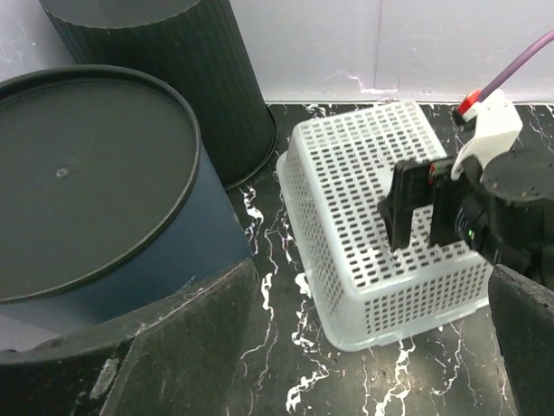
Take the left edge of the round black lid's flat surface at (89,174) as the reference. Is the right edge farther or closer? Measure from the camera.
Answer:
closer
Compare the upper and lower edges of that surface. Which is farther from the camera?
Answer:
the upper edge
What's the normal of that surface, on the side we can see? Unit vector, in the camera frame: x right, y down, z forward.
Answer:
x=-0.18, y=-0.51, z=-0.84
